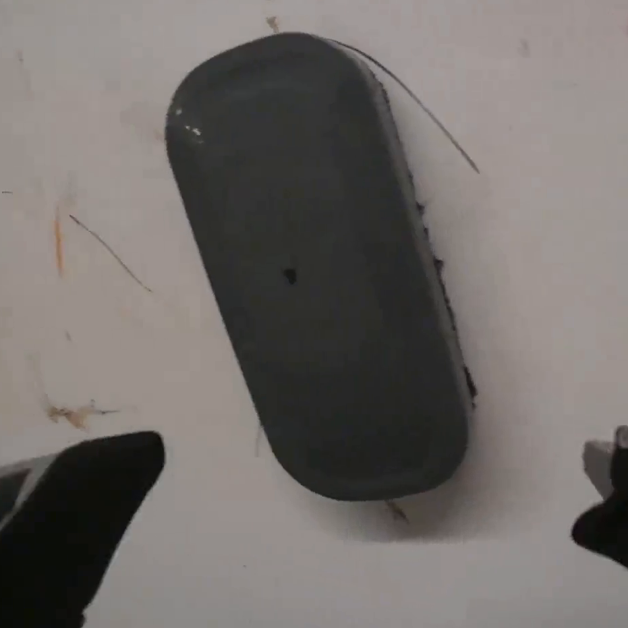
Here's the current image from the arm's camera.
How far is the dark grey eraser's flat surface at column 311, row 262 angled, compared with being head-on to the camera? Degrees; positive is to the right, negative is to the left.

-21

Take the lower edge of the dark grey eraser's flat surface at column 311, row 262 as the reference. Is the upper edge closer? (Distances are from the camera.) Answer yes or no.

yes

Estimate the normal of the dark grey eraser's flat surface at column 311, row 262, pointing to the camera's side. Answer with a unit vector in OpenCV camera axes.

[-0.34, 0.31, -0.89]

